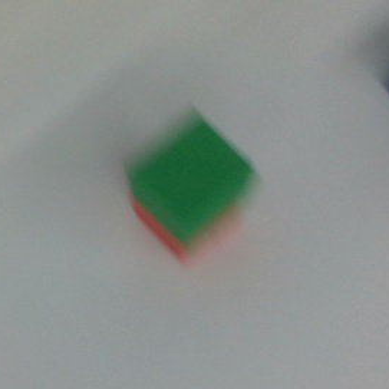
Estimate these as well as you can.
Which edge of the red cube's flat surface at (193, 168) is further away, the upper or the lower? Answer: Upper
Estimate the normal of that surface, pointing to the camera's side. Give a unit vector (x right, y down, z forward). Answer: [0.01, -0.19, -0.98]
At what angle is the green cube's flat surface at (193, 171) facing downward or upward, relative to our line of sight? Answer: 13 degrees up
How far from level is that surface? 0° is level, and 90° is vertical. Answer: 9 degrees
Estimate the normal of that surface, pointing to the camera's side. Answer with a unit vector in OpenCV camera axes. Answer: [0.01, -0.19, -0.98]
